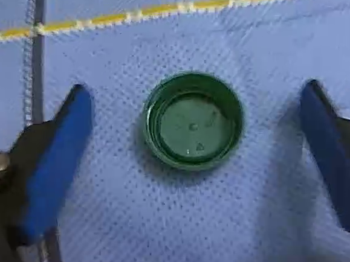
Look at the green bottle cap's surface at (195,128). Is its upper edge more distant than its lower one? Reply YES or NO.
YES
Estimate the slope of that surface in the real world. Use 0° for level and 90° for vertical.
3 deg
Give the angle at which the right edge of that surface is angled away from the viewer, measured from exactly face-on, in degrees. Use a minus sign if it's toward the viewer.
-3
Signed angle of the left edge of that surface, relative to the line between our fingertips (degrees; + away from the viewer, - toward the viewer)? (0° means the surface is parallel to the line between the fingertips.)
4
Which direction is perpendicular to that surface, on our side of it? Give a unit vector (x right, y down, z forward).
[-0.11, -0.17, -0.98]
